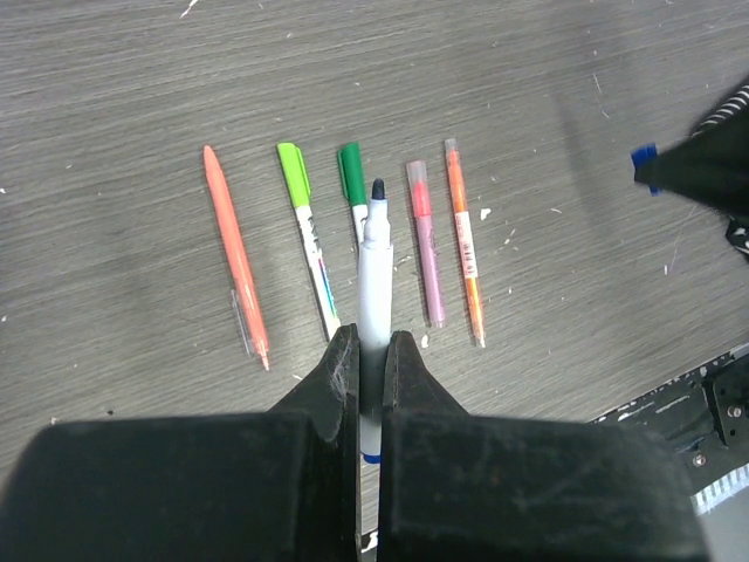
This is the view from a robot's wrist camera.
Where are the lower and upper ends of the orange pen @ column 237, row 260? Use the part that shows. column 265, row 370 and column 208, row 145
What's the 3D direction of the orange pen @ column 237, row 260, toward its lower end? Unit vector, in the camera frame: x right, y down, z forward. (0.23, 0.97, 0.08)
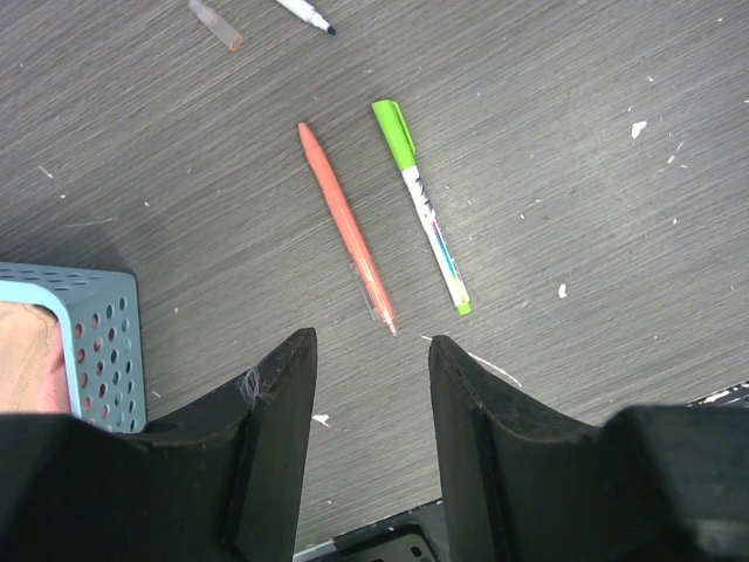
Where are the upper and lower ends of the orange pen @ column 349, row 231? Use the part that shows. column 301, row 122 and column 395, row 334
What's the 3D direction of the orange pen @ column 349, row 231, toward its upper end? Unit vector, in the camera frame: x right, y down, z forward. (-0.39, -0.89, -0.23)
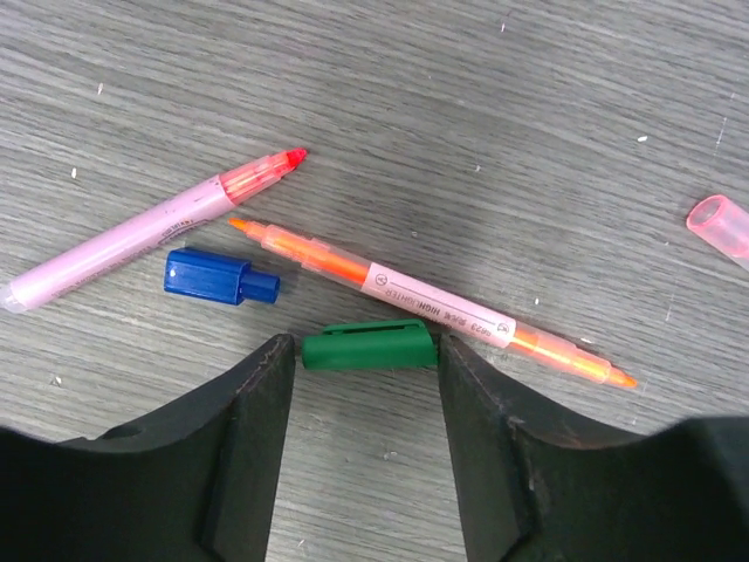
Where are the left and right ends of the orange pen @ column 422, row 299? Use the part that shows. column 230, row 219 and column 635, row 387
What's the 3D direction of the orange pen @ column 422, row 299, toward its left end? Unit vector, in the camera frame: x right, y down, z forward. (-0.92, -0.38, -0.06)
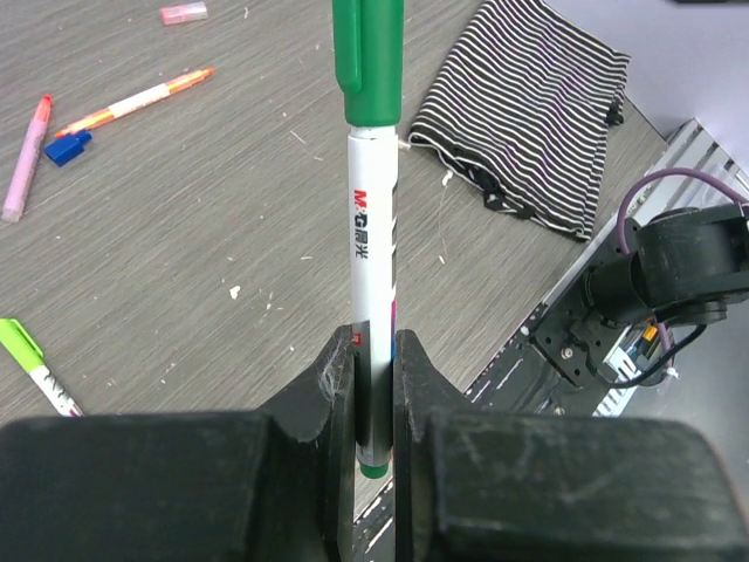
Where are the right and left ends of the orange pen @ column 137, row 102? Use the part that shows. column 213, row 70 and column 55, row 136
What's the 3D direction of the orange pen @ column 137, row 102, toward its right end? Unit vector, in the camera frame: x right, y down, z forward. (0.73, -0.55, 0.40)
